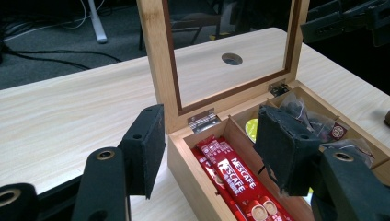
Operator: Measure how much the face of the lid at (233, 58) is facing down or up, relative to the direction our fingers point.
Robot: down by 4°
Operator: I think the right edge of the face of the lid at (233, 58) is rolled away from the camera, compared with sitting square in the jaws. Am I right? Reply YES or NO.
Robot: YES
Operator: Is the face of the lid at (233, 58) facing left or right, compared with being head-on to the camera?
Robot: right
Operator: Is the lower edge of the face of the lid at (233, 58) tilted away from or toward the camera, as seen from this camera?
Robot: away
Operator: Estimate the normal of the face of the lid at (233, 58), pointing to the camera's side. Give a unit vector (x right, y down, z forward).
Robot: (0.55, 0.31, -0.78)
